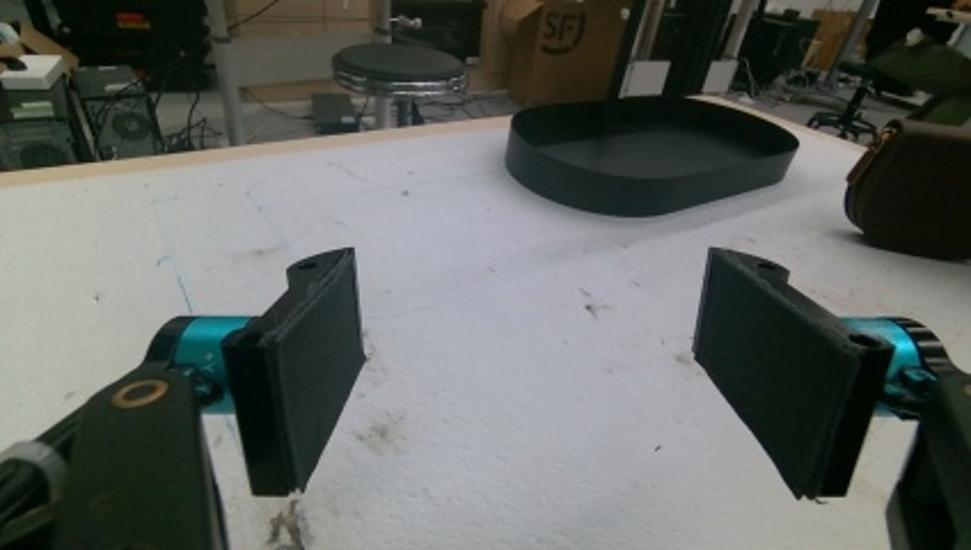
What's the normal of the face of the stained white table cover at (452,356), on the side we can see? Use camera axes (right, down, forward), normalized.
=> [0.11, -0.81, -0.57]
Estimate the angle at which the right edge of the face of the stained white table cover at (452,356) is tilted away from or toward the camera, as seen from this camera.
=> 6 degrees away
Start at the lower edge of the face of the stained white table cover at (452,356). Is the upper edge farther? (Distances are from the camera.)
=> yes
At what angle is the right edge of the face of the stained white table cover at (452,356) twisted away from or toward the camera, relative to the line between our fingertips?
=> 6 degrees away
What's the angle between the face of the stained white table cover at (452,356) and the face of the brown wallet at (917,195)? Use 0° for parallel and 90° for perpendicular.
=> 90 degrees
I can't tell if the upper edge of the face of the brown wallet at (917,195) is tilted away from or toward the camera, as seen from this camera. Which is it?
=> toward
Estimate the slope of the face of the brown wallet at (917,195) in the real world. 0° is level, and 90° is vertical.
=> 90 degrees
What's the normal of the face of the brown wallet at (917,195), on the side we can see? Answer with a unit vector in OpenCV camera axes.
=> [-0.27, 0.53, -0.81]
